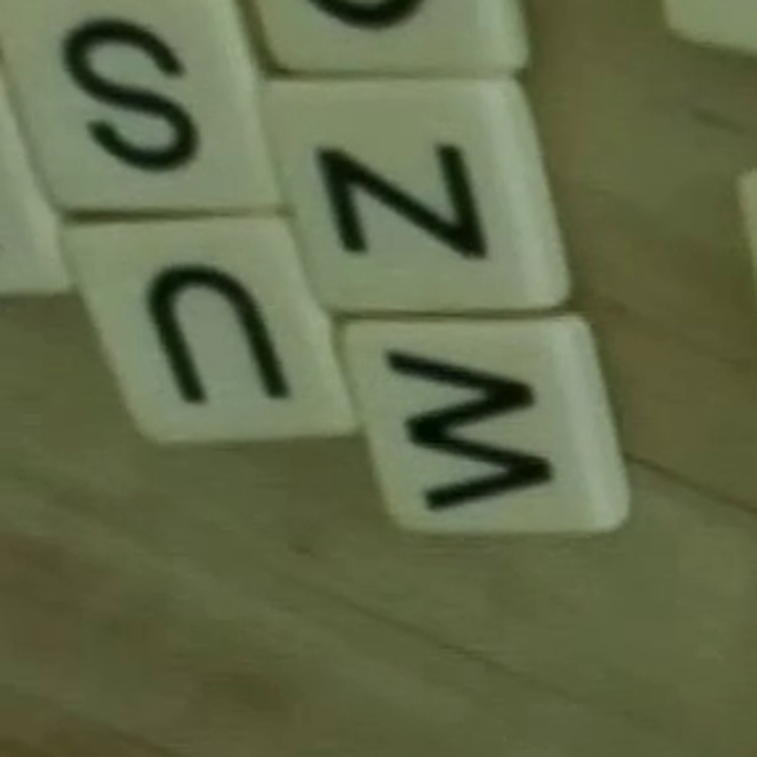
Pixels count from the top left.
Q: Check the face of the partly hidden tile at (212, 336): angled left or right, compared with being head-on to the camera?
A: Left.
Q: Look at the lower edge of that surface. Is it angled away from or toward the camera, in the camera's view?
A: Away.
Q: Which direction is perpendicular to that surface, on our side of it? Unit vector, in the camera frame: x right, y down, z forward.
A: (-0.52, 0.32, -0.79)
